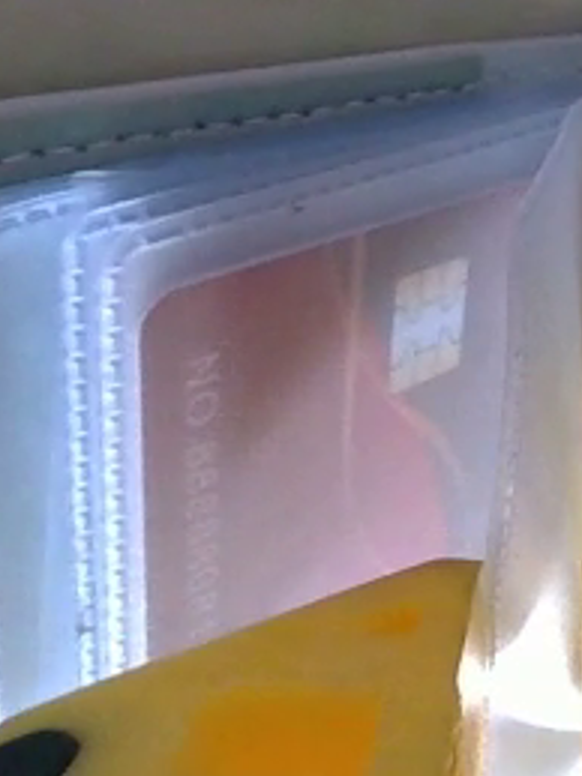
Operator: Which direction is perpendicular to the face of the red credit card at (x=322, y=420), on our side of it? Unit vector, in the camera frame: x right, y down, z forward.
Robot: (0.54, 0.42, -0.73)
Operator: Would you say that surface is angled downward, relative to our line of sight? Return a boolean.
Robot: True
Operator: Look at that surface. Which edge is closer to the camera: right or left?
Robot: Left.
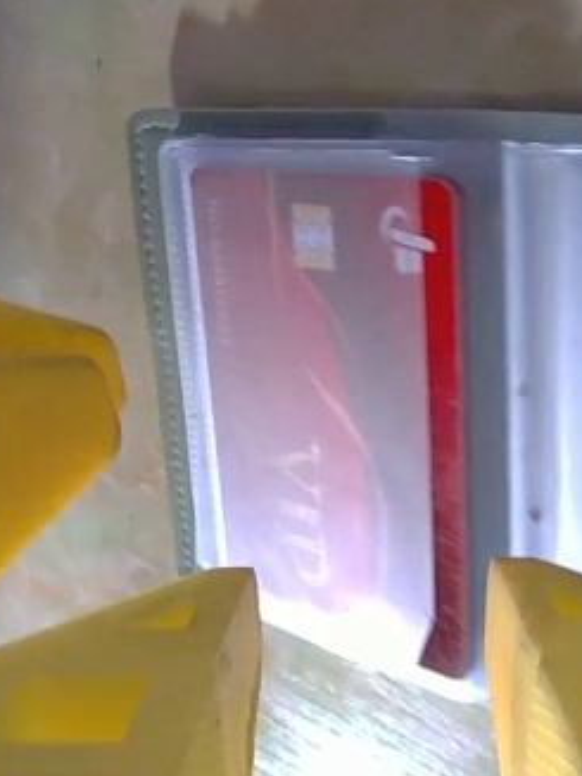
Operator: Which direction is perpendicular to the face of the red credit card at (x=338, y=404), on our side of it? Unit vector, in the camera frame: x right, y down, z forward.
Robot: (-0.64, 0.33, -0.69)
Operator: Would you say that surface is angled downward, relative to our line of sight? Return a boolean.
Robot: True
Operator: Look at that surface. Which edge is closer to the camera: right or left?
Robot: Right.
